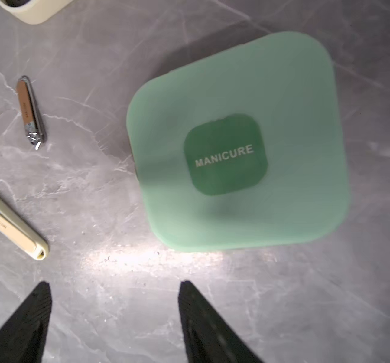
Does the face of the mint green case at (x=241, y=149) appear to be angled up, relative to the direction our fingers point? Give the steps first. Normal (right, down, forward): (0.09, 0.17, -0.98)
Fingers: (-0.36, -0.45, 0.81)
Result: yes
